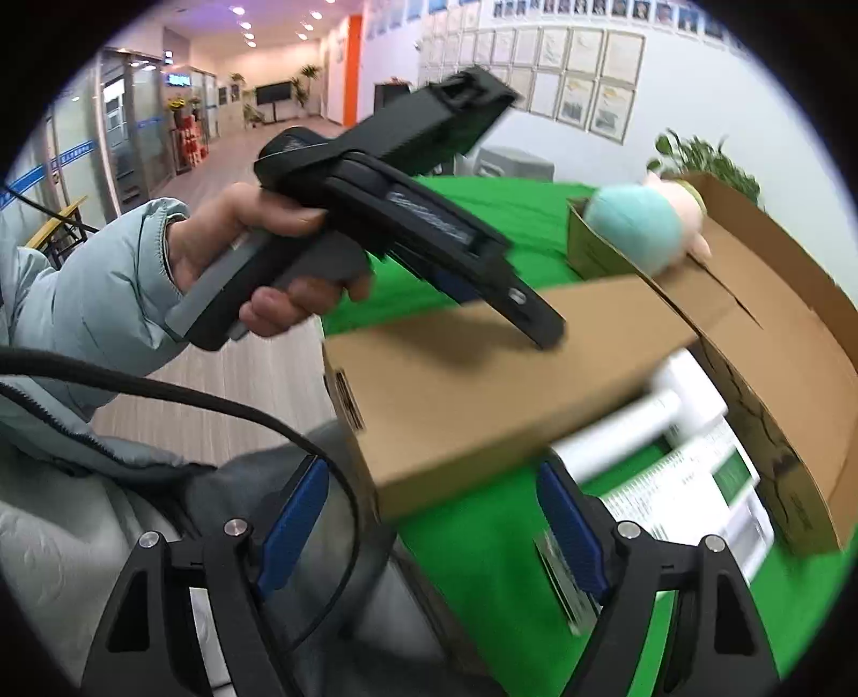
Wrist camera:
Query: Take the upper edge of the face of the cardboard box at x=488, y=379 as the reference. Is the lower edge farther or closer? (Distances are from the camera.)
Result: closer
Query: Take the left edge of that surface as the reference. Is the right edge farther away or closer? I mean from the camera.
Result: farther away
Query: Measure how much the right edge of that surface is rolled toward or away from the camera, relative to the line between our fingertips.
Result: 5 degrees away
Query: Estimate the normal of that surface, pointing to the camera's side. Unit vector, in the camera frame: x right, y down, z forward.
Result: (0.08, -0.66, -0.75)
